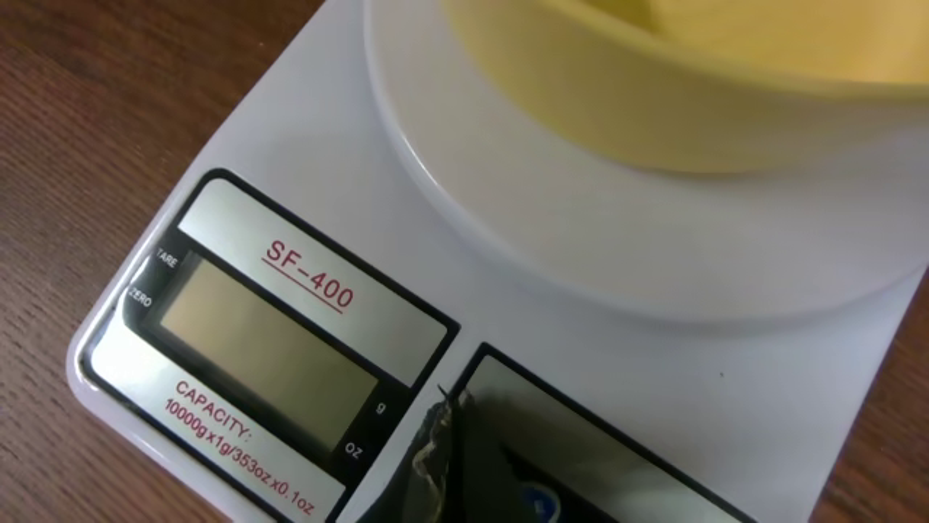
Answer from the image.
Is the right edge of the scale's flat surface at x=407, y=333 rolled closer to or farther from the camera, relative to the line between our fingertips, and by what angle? 3 deg closer to the camera
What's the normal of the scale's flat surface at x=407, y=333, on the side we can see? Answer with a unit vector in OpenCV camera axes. [-0.06, -0.12, -0.99]
